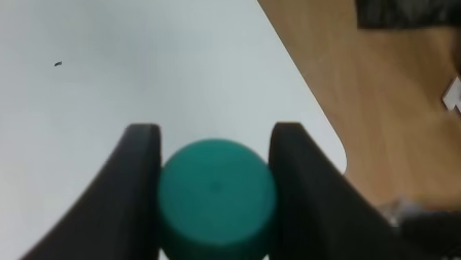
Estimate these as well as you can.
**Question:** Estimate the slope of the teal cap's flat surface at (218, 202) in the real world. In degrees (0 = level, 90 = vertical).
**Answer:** 47 degrees

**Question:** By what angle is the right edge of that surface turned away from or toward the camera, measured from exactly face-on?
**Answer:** 2 degrees away

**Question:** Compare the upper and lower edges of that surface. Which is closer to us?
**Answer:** Lower

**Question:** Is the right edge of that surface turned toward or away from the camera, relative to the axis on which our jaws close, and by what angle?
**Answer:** 1 degree away

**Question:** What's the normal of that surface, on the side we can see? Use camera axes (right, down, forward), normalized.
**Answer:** [0.05, -0.67, -0.74]

